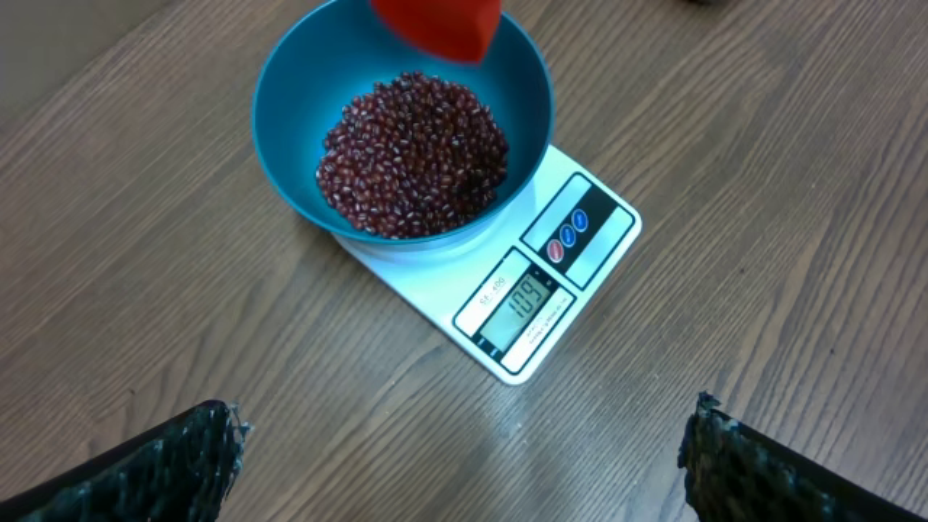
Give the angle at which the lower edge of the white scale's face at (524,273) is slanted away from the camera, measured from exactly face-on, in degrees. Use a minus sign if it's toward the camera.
-11

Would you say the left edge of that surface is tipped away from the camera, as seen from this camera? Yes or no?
No.

